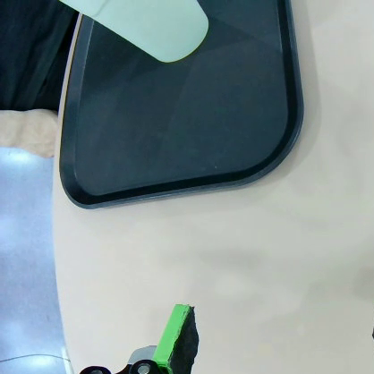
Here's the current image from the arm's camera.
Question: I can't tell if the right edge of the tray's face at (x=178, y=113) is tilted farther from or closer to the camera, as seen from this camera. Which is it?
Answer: Closer.

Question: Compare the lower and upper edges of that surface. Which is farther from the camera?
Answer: Upper.

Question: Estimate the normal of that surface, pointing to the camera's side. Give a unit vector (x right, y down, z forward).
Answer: x=-0.50, y=-0.13, z=-0.86

